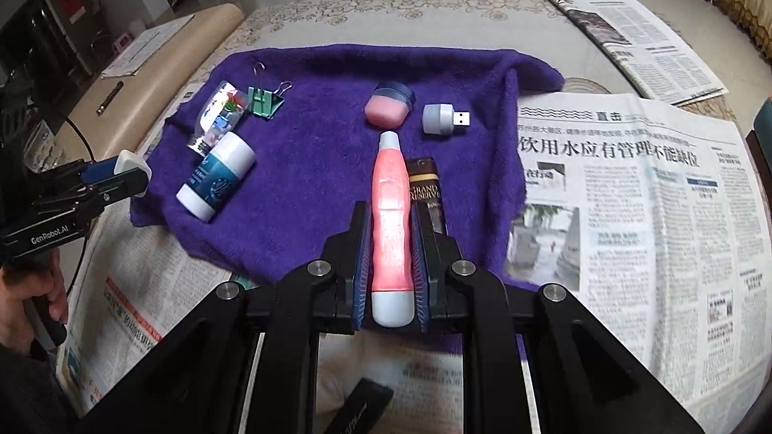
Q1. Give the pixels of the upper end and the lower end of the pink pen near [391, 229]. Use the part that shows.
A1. [389, 131] and [392, 326]

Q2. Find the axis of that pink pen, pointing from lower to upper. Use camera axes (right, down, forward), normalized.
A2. [-0.01, -0.95, 0.31]

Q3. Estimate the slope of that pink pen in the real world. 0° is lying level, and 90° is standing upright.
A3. 7 degrees

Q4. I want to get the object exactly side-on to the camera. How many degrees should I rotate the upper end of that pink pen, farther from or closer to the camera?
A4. Turn it 17 degrees closer to the camera

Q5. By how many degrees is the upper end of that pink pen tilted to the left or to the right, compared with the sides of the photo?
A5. 1 degree left

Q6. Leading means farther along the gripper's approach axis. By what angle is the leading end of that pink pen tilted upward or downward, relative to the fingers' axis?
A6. 42 degrees up

